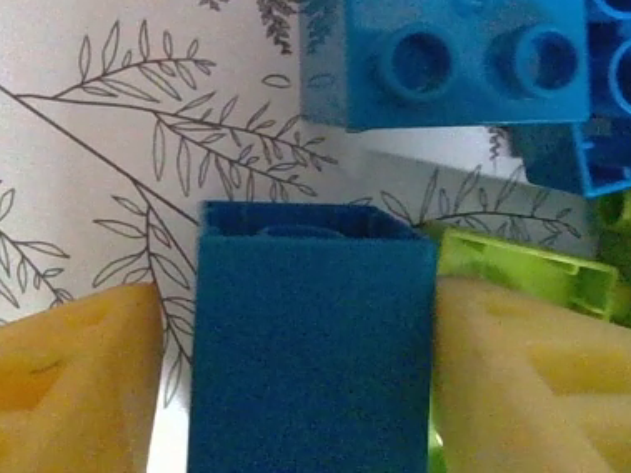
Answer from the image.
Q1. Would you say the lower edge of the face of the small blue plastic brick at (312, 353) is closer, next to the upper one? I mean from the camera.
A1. Nope

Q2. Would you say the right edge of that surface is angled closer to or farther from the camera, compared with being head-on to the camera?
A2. Farther from the camera

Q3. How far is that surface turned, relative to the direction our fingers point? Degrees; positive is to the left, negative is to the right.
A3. -7

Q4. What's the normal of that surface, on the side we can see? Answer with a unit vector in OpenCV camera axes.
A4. x=0.14, y=0.18, z=-0.97

